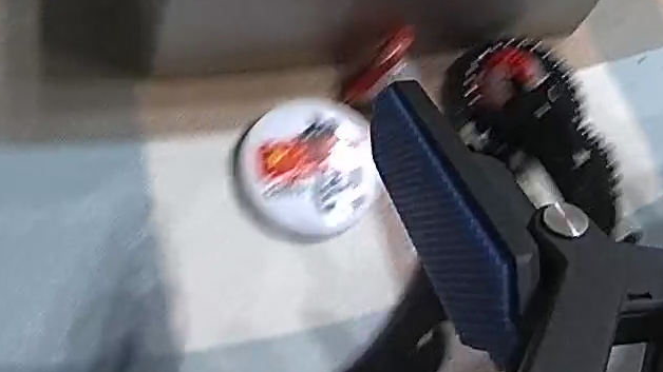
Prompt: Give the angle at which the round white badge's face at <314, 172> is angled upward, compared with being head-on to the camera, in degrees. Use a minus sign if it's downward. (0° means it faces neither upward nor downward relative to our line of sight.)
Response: 15

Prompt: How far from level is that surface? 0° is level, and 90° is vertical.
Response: 10°

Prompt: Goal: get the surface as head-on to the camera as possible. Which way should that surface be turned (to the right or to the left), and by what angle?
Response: turn it left by 23°

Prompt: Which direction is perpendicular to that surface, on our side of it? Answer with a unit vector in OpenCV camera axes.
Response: [0.40, -0.22, -0.89]

